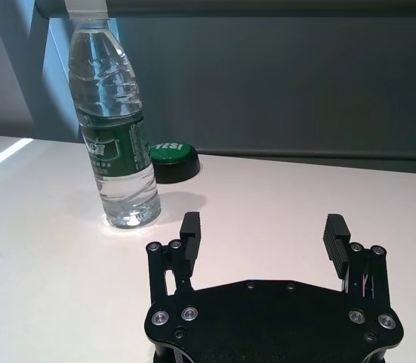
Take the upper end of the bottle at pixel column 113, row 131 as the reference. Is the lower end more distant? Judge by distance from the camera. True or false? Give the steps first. Ends: lower column 136, row 226; upper column 86, row 20
Axis, upper to lower (right, down, forward): x=0.09, y=0.89, z=0.45
Result: true
